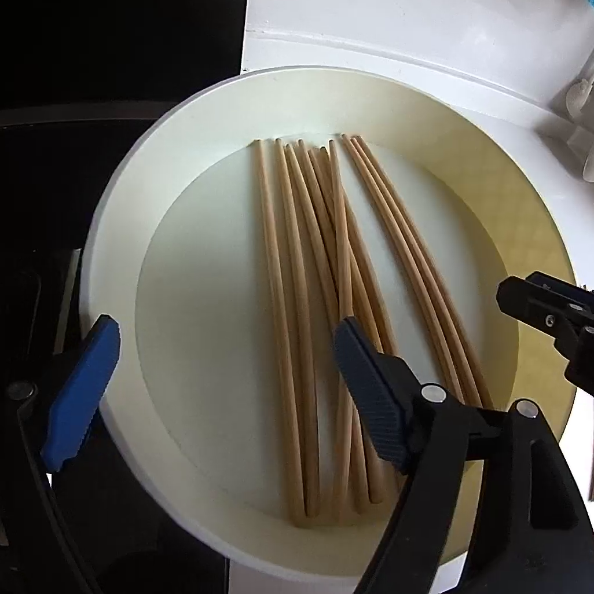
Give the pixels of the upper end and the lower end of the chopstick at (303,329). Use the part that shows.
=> (280,139) and (312,517)
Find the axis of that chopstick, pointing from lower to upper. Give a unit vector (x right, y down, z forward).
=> [-0.10, -0.95, 0.31]
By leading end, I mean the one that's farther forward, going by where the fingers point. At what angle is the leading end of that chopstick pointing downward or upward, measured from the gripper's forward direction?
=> 45° up
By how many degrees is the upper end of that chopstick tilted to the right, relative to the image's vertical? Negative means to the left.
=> -5
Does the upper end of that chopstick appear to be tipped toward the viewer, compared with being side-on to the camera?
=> no
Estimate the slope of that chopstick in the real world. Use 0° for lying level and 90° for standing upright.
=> 1°
